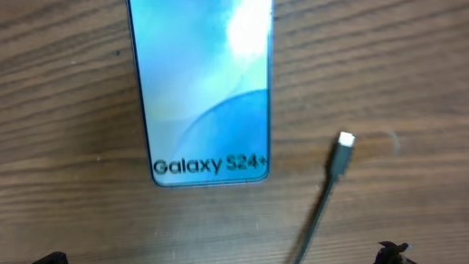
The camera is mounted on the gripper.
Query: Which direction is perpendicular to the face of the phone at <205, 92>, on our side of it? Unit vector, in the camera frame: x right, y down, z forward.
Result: (0.10, 0.25, -0.96)
